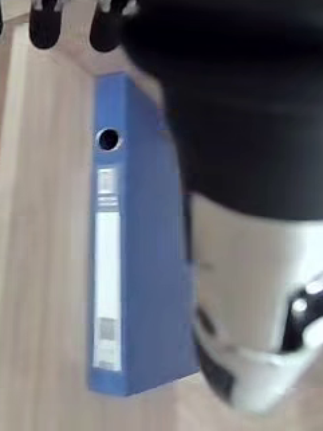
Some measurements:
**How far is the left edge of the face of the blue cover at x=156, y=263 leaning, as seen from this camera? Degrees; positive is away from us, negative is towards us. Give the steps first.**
Normal (right, down, forward): (0.92, -0.01, -0.40)
Result: -66

